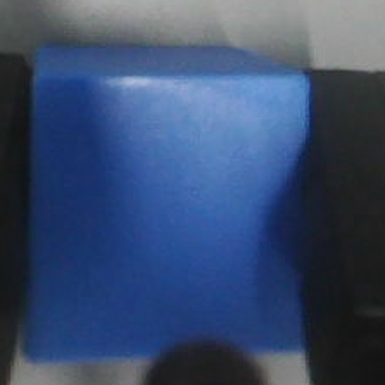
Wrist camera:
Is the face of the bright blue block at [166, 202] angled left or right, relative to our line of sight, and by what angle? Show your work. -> Normal (right, down, forward): x=0.13, y=0.32, z=-0.94
Result: right by 6 deg
